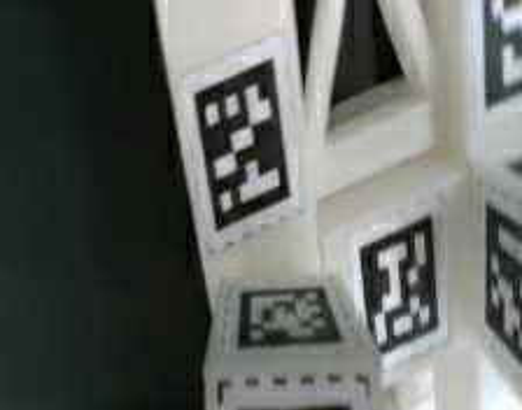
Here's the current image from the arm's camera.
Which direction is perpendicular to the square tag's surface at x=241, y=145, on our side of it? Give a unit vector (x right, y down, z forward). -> x=0.07, y=0.26, z=-0.96
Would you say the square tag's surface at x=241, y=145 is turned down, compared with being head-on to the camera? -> yes
